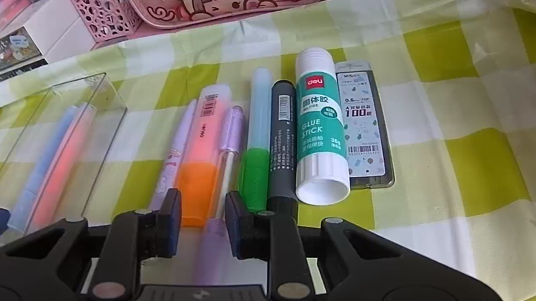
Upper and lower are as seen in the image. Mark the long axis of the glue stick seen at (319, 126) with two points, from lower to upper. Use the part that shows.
(321, 206) and (313, 47)
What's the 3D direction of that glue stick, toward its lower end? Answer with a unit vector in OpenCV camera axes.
x=-0.07, y=0.81, z=-0.58
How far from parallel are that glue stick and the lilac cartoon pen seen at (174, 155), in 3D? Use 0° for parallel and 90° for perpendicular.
5 degrees.
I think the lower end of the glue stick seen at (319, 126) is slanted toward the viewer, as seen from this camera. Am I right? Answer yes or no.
Yes.
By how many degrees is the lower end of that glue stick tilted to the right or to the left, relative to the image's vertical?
Right by 3 degrees.
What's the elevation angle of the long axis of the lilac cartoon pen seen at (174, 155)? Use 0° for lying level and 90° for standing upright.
3 degrees.
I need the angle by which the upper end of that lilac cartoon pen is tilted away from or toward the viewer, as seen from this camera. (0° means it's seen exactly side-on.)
Away by 38 degrees.
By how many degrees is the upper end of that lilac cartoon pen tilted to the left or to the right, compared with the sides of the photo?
Right by 19 degrees.
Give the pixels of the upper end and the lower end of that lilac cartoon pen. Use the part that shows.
(194, 99) and (155, 211)
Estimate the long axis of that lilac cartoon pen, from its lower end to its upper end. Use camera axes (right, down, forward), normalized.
x=0.07, y=-0.75, z=0.65
